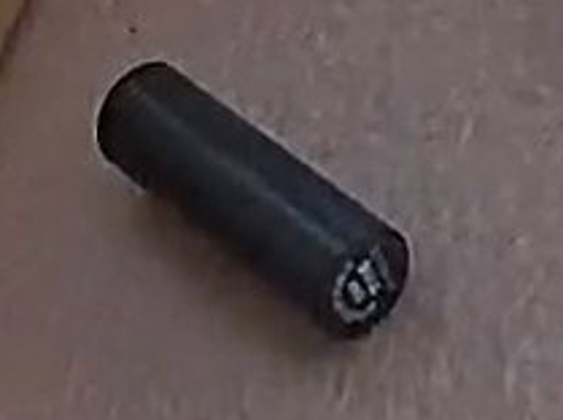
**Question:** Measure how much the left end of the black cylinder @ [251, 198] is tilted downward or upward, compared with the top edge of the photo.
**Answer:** 38 degrees up

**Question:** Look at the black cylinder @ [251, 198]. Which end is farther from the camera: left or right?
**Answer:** Left

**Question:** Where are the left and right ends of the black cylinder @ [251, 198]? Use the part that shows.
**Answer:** [112, 85] and [394, 307]

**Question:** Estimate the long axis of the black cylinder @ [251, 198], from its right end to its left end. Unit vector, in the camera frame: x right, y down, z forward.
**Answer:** [-0.63, -0.47, 0.61]

